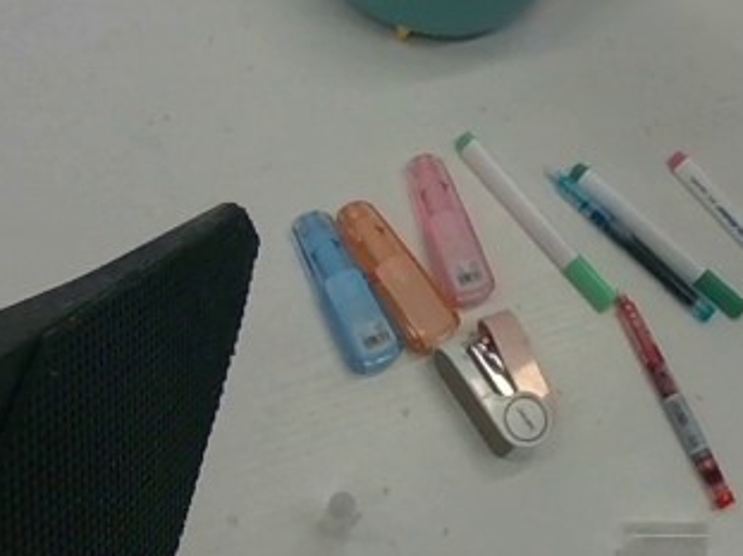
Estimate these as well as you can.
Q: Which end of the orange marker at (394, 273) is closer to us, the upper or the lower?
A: lower
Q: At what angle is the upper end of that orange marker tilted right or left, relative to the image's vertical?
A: 34 deg left
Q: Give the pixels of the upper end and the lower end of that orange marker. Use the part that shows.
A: (347, 204) and (441, 342)
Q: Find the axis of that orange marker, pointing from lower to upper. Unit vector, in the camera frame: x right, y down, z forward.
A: x=-0.53, y=-0.79, z=0.31
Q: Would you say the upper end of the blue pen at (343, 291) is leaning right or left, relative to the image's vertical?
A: left
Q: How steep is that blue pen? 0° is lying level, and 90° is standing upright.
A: 2 deg
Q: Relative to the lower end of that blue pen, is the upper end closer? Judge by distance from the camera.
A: no
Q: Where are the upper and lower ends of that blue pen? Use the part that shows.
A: (306, 213) and (380, 369)
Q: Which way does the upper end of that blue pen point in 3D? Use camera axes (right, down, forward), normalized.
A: x=-0.42, y=-0.85, z=0.33
